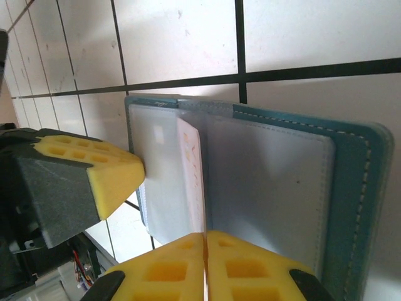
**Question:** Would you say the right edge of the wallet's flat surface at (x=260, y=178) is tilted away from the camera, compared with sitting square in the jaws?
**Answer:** No

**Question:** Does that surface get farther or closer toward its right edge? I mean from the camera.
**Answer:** Closer

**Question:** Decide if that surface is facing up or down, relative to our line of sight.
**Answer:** Down

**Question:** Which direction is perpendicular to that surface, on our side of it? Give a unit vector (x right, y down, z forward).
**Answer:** [-0.71, 0.22, -0.67]

